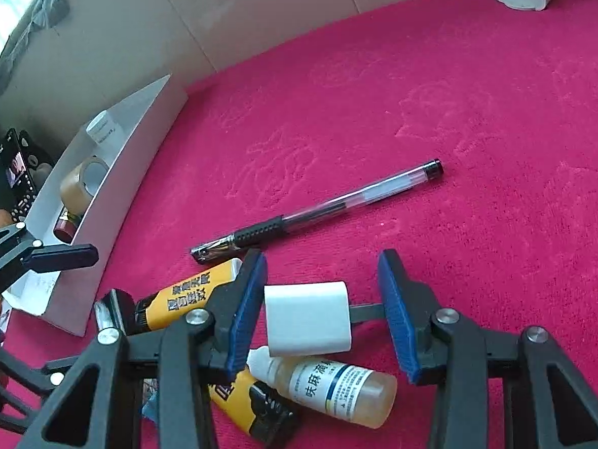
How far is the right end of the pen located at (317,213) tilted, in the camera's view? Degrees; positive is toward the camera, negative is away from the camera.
16
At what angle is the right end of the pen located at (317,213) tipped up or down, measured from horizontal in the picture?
20° up
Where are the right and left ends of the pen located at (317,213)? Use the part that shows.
(442,165) and (192,257)
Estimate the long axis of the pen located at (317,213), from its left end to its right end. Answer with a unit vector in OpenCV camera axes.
(0.90, -0.32, -0.29)
